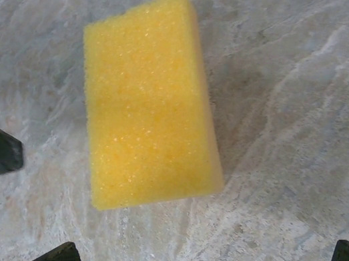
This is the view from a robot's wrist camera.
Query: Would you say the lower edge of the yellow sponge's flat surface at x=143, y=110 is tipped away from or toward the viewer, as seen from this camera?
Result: Toward.
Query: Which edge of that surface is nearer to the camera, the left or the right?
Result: Right.
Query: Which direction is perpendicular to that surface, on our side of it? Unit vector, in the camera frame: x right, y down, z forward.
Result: [-0.34, -0.22, -0.91]
